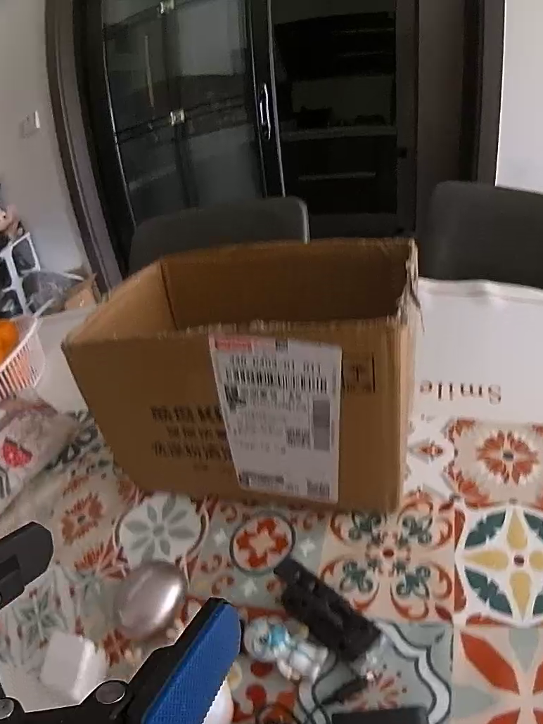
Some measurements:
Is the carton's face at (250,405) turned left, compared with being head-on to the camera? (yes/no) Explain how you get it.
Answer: Normal (right, down, forward): (-0.32, 0.56, -0.77)
Result: yes
